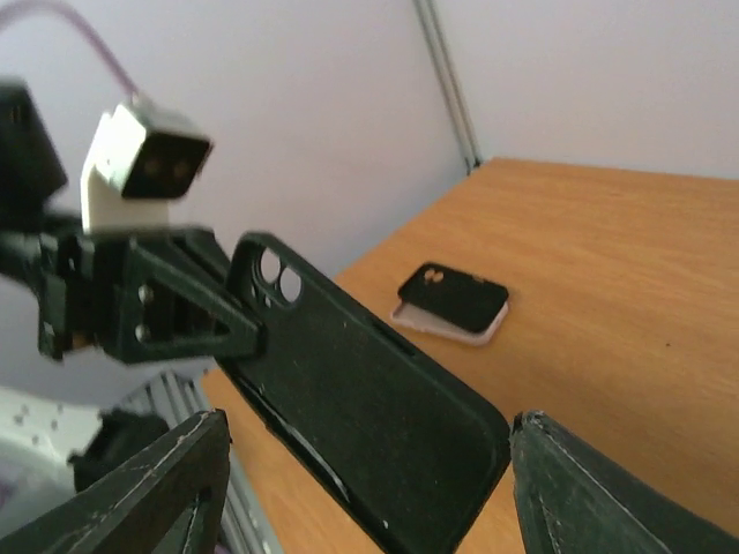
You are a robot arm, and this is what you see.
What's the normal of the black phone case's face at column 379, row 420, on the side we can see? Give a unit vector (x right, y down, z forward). (-0.65, 0.03, -0.76)
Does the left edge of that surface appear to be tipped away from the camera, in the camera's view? Yes.
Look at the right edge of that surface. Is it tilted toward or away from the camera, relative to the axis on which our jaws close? Toward.
